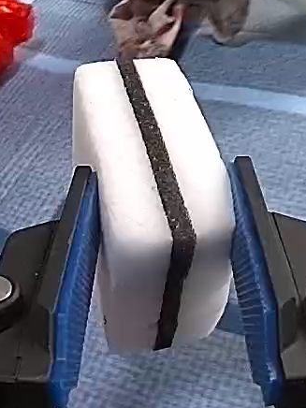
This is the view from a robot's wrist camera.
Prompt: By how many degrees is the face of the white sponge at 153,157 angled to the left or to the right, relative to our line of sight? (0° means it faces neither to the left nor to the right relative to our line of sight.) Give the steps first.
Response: Normal (right, down, forward): (0.03, -0.63, -0.78)
Result: To the right by 3 degrees

